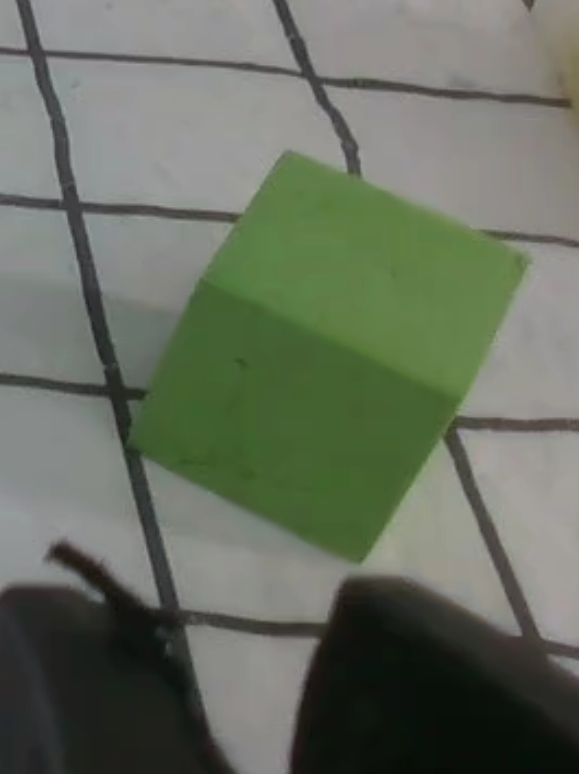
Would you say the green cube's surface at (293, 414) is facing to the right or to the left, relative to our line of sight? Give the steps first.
Normal (right, down, forward): (-0.29, 0.58, -0.76)
Result: Left.
